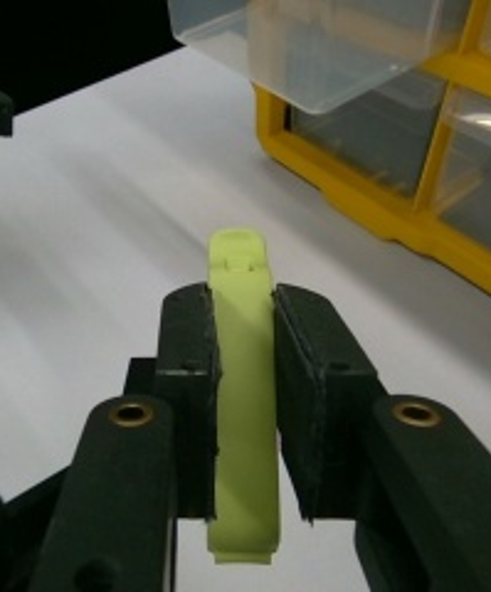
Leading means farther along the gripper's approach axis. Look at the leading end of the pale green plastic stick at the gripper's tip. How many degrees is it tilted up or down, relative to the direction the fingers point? 49 degrees up
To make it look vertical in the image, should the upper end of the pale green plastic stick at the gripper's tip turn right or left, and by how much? Turn it 2 degrees right
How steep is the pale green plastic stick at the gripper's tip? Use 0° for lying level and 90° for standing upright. 18 degrees
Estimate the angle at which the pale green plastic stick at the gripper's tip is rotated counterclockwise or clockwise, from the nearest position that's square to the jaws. 0 degrees
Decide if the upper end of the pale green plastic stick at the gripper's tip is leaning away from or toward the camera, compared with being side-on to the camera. Away
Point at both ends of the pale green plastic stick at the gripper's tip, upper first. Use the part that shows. 240,230 and 251,563
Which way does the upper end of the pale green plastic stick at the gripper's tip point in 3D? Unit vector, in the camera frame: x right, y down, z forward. x=-0.03, y=-0.92, z=0.40
